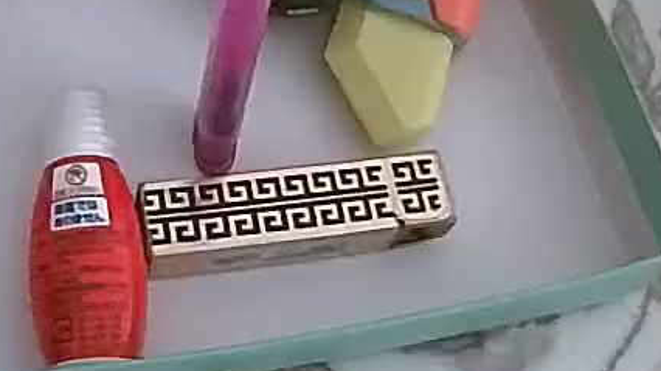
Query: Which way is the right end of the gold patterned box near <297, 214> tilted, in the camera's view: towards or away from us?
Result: Away
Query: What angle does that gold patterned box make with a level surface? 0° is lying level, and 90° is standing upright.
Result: 1°
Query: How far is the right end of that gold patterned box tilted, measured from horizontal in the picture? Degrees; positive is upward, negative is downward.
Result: 7
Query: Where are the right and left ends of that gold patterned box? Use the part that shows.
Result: <453, 195> and <140, 232>
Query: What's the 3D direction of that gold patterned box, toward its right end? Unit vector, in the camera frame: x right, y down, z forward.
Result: (0.95, -0.11, 0.28)
